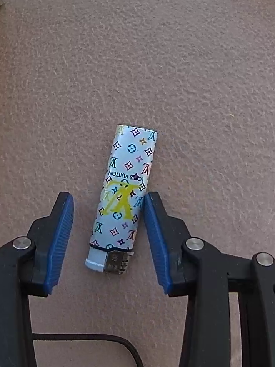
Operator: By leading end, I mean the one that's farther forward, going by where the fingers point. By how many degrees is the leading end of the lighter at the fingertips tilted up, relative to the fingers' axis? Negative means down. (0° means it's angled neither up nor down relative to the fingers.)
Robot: 64
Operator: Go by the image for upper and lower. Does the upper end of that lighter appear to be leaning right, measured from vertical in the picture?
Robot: Yes.
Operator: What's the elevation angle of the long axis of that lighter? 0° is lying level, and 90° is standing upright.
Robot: 2°.
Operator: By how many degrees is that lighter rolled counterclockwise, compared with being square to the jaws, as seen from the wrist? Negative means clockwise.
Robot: -15
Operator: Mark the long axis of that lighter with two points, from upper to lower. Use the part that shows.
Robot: column 140, row 126 and column 103, row 272
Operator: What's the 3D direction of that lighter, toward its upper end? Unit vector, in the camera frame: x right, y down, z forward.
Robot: [0.23, -0.97, 0.03]
